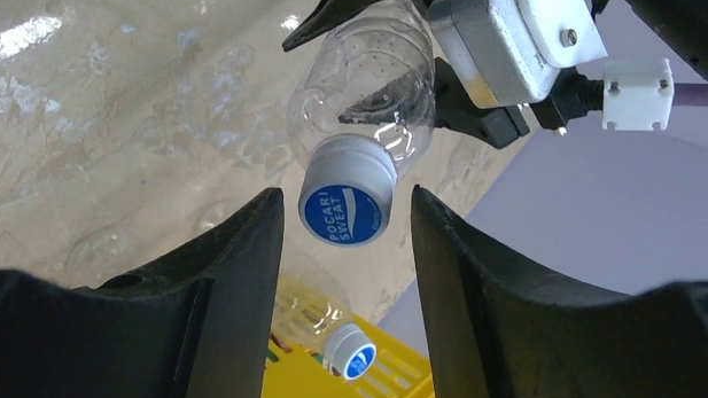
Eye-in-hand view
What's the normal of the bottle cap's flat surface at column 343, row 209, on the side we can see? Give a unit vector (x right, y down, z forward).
x=-0.20, y=0.60, z=-0.78
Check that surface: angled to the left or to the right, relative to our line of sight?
Left.
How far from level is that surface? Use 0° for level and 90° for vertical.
54°.
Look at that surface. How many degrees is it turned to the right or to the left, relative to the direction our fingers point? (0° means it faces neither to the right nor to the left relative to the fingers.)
Left by 13°.
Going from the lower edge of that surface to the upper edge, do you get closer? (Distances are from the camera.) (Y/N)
Y
